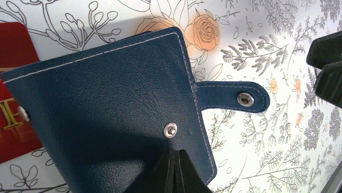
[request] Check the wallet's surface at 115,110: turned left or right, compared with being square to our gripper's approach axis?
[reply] Right.
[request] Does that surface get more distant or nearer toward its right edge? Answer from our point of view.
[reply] More distant.
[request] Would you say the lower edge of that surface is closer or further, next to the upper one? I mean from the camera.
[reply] Further.
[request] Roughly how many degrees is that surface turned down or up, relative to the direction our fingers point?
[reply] 17° up.
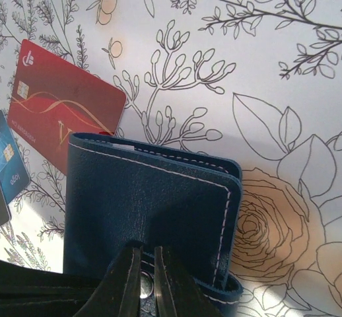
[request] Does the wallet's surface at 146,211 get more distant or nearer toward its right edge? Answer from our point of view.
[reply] Nearer.
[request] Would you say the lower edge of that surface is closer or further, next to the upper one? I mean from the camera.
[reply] Further.
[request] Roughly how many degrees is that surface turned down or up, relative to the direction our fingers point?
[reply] 17° up.
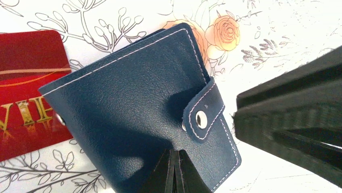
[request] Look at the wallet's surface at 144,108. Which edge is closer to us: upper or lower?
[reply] Upper.
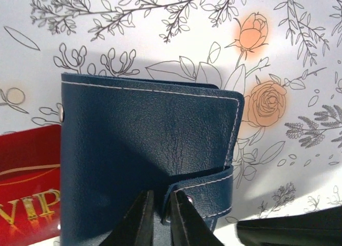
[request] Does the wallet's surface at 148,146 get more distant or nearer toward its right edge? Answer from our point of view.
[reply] More distant.
